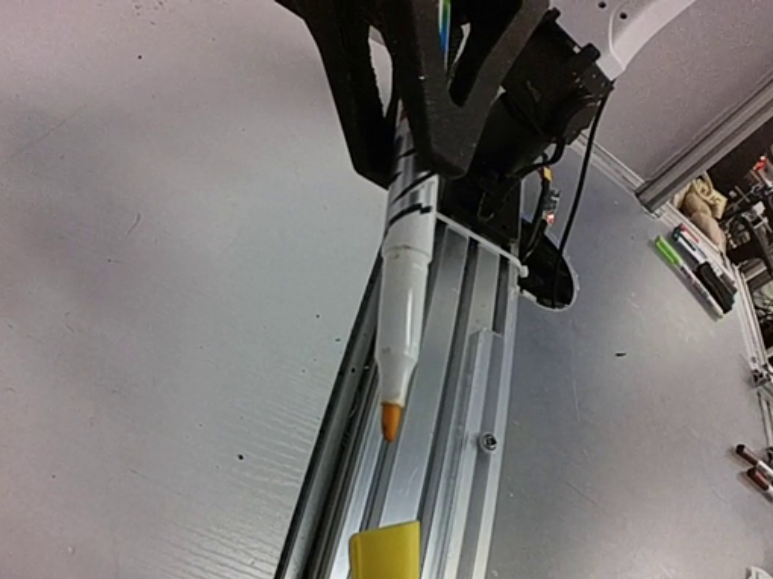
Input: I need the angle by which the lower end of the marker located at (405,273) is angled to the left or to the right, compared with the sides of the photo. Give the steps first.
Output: Ends: lower (389,441); upper (420,105)
Result: to the left by 5°
